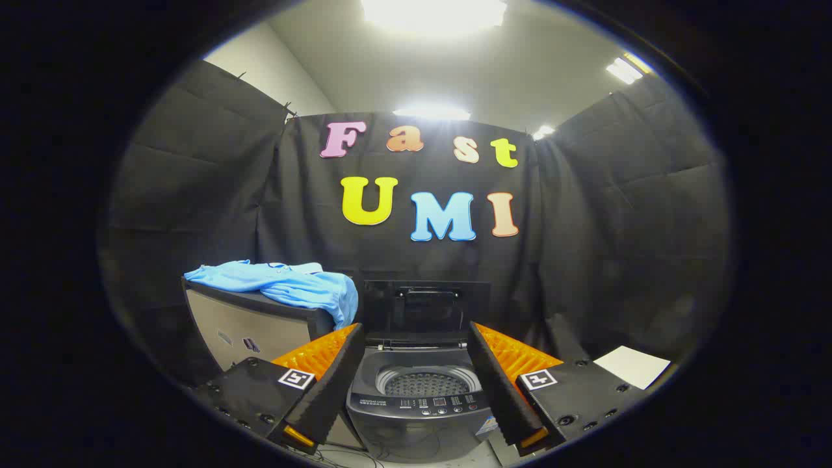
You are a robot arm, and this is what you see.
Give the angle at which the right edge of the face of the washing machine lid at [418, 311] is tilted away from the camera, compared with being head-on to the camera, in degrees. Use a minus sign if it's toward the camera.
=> 1
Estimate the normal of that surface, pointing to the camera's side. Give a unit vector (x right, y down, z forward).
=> [0.00, 0.03, -1.00]
